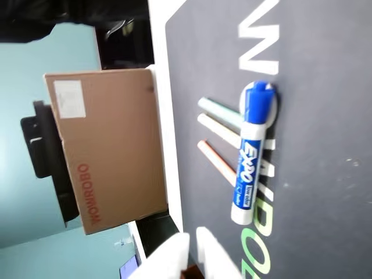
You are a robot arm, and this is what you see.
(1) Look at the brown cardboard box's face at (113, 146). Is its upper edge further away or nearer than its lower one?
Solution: Nearer.
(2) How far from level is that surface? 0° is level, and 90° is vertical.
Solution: 90°.
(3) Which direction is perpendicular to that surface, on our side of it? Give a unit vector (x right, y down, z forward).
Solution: (0.41, 0.26, -0.88)
